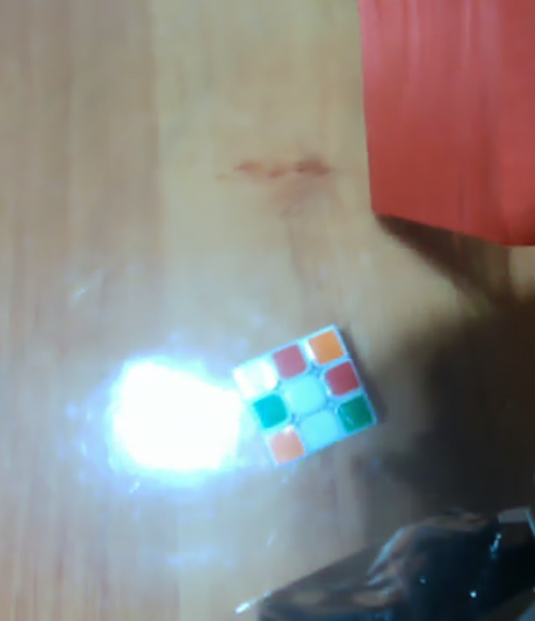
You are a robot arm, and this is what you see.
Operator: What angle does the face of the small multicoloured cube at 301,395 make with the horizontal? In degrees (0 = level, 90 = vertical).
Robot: 0°
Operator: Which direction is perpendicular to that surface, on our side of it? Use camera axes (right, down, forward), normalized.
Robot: (-0.02, -0.11, -0.99)
